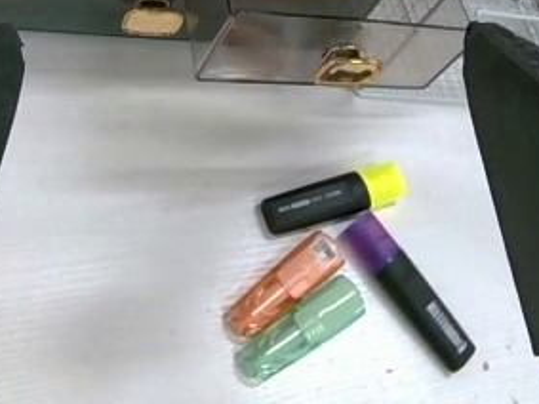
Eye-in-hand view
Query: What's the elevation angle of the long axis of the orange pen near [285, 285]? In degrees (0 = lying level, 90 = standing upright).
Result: 3°
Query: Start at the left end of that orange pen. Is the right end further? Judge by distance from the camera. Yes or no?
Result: yes
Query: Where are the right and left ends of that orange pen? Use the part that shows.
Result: [337, 241] and [232, 331]
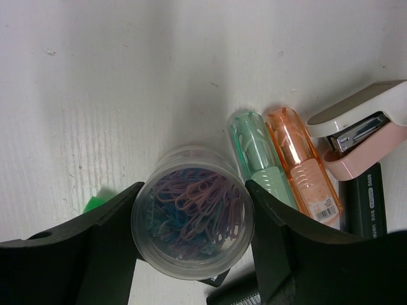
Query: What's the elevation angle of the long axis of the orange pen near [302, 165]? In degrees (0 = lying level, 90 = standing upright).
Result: 4°
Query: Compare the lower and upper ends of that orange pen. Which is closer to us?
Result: upper
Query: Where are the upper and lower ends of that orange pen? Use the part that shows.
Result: [276, 109] and [329, 225]
